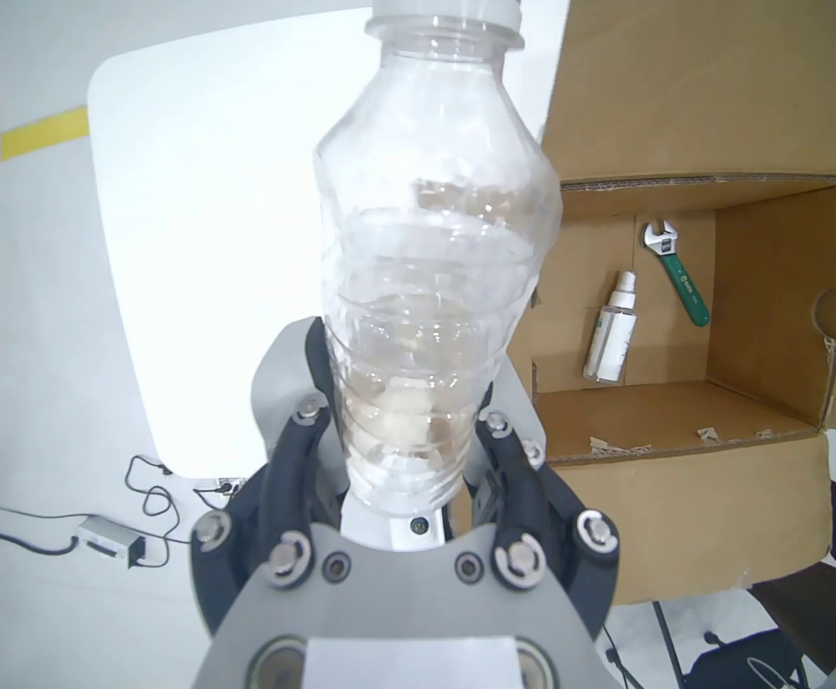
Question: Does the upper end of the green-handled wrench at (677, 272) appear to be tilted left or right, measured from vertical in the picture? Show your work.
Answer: Ends: upper (650, 222); lower (704, 325)
Result: Left.

